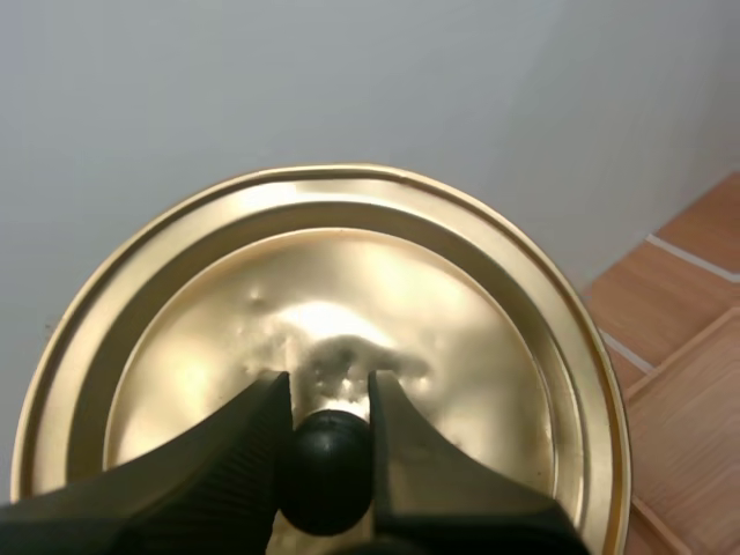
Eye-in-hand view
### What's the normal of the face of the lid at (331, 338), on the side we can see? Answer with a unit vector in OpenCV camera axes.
[-0.04, -0.17, -0.99]

